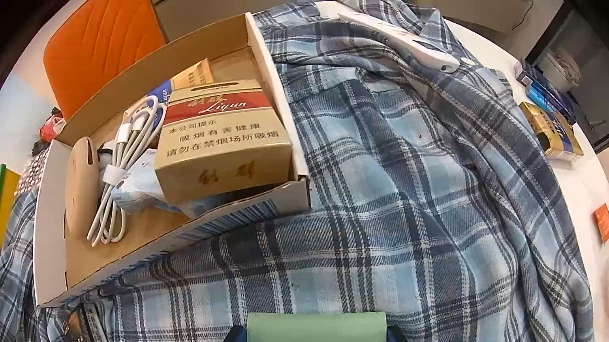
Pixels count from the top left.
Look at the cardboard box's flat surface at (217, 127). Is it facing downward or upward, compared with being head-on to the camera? Upward.
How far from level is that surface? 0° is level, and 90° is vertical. 26 deg.
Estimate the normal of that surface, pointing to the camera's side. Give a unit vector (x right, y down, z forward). (0.15, -0.72, -0.67)
